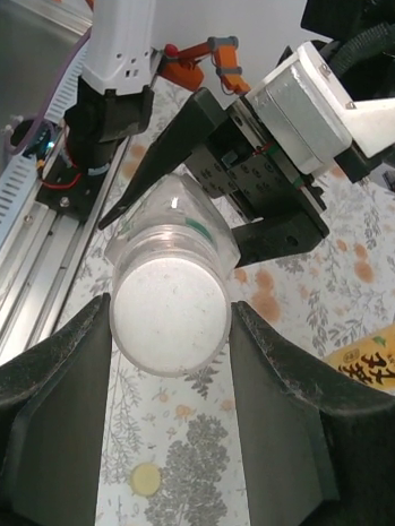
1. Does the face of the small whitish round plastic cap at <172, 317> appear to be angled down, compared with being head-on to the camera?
yes
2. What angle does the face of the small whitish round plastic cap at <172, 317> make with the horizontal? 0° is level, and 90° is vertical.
44 deg
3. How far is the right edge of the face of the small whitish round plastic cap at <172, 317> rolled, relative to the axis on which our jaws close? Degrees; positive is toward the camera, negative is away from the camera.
1
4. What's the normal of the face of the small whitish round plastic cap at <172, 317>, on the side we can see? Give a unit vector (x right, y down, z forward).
x=0.02, y=0.15, z=-0.99
